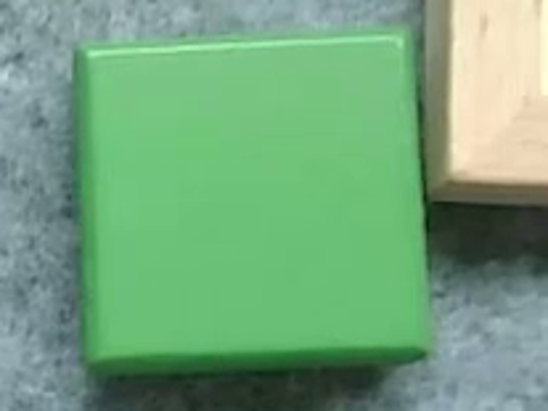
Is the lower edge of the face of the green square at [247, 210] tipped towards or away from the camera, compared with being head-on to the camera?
Towards the camera
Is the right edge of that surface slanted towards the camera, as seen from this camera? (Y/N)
N
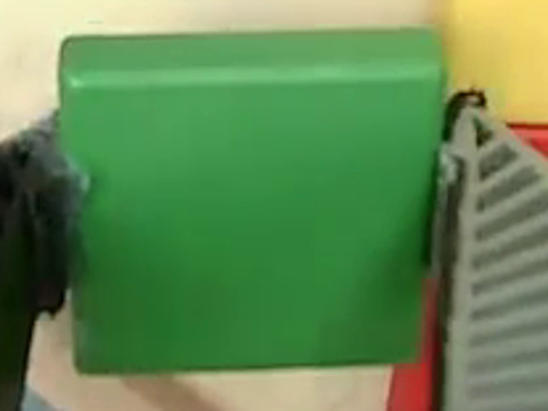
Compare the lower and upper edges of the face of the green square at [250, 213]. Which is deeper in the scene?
The lower edge
